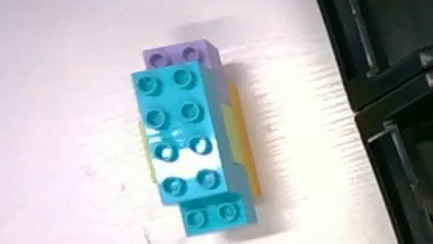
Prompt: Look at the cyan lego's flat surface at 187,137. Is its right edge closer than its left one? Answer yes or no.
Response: Yes.

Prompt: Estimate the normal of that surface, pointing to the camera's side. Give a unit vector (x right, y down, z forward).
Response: [-0.29, -0.15, -0.94]

